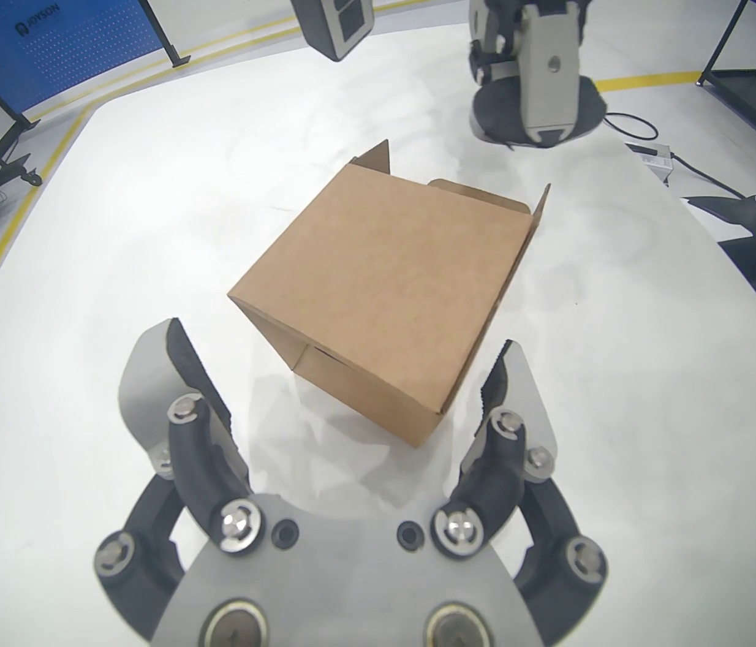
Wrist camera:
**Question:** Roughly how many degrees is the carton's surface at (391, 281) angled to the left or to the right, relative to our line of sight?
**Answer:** 2° left

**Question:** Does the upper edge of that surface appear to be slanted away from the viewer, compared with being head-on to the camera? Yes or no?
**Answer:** yes

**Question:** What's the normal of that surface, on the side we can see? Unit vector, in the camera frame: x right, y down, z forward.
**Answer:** (-0.06, -0.47, -0.88)

